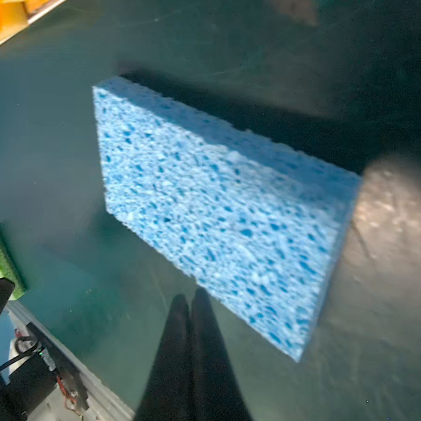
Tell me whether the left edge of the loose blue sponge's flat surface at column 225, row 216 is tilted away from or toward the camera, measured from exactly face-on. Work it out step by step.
Normal (right, down, forward): (-0.58, 0.49, -0.65)
Result: away from the camera

